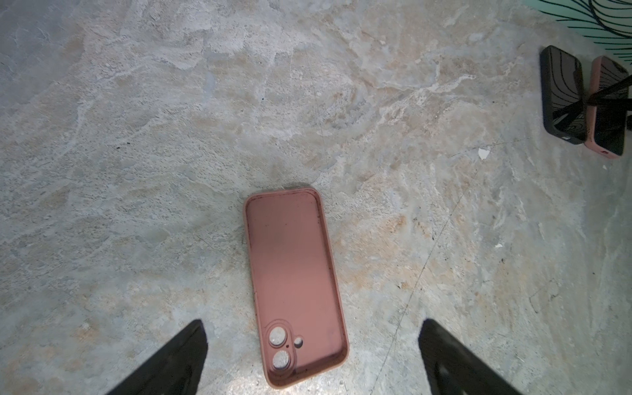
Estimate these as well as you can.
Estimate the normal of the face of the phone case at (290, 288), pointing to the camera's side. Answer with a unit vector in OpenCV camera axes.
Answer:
x=0.25, y=-0.22, z=-0.94
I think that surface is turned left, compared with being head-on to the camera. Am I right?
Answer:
no
